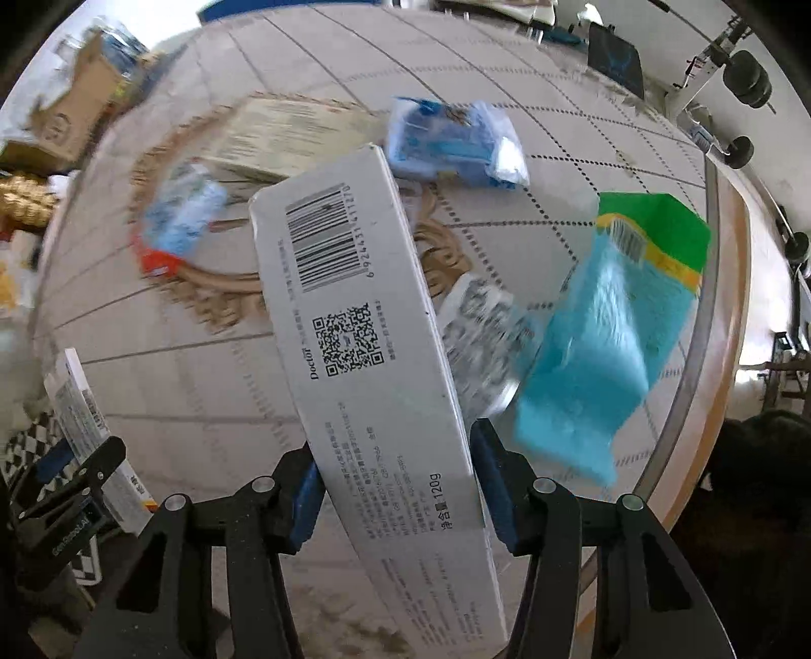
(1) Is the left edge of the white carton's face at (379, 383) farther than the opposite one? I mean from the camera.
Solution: yep
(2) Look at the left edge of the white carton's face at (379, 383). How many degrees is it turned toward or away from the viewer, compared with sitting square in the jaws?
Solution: away from the viewer by 5 degrees
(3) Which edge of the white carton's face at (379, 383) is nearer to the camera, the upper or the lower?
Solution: the upper edge
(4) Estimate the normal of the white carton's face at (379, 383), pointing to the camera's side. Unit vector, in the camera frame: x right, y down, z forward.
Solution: (-0.07, 0.07, -0.99)
